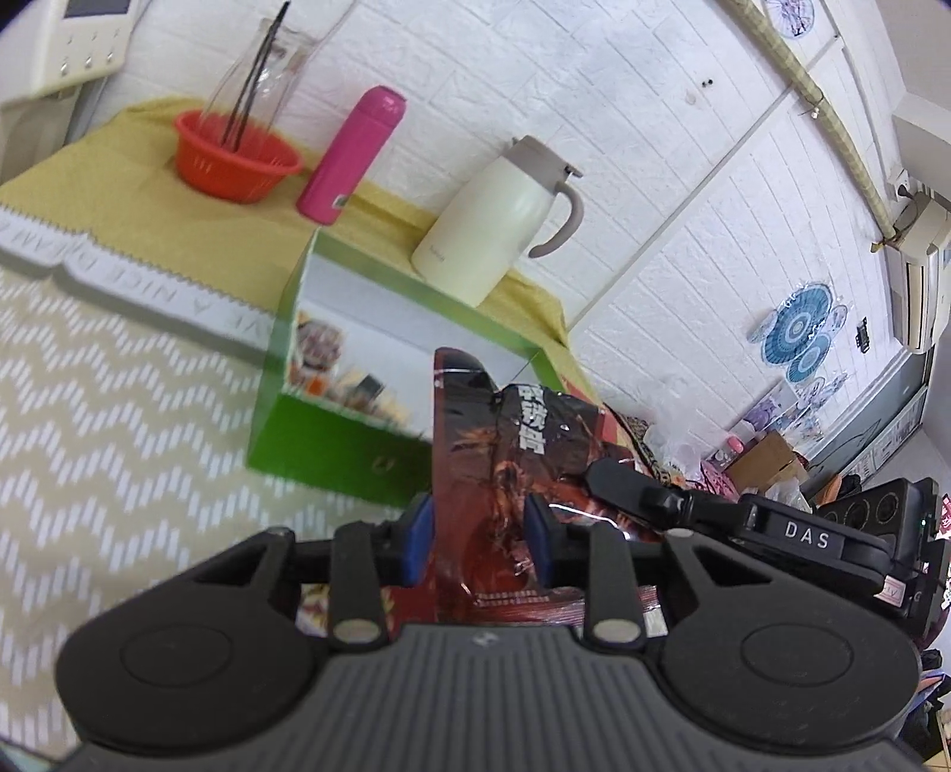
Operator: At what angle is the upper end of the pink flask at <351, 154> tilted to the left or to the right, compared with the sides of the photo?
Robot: right by 33 degrees
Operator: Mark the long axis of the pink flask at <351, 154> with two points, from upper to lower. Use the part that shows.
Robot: <396, 91> and <311, 221>
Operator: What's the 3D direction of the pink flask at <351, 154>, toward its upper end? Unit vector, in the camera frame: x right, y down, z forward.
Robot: [0.58, -0.71, -0.39]
